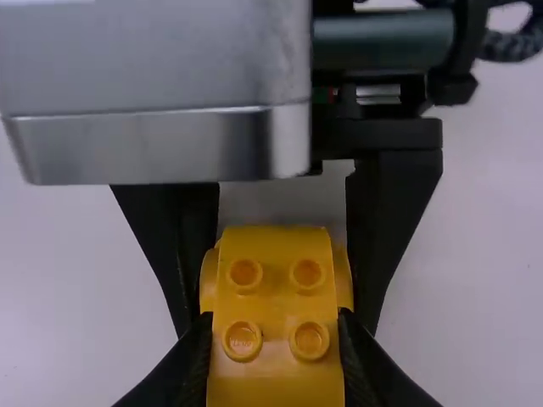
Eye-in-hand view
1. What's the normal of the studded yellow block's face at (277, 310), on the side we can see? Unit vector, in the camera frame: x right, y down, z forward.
x=0.00, y=-0.51, z=-0.86
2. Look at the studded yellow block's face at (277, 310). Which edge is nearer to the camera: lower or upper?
the lower edge
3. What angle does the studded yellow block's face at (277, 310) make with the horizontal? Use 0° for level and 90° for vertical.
4 degrees
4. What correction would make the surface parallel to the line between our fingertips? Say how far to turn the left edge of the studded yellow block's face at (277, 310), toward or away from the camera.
turn it away from the camera by 1 degree
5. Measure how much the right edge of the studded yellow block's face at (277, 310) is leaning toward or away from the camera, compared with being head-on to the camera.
away from the camera by 1 degree
